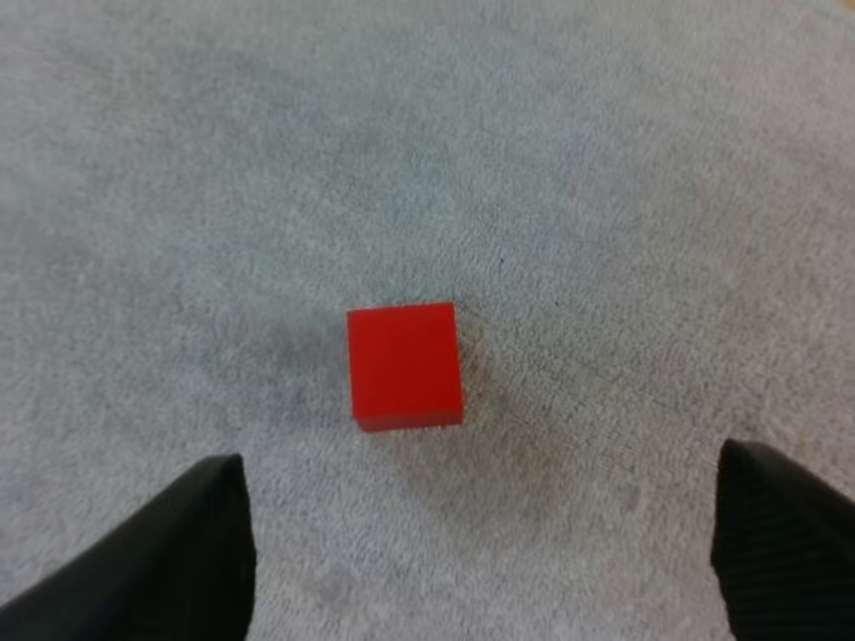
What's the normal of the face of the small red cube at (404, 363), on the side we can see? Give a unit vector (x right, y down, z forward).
[-0.03, -0.30, -0.95]
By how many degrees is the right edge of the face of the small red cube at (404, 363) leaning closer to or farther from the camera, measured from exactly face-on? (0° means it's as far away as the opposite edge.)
4° closer
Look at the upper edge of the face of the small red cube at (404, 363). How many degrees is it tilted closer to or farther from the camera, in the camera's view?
14° farther
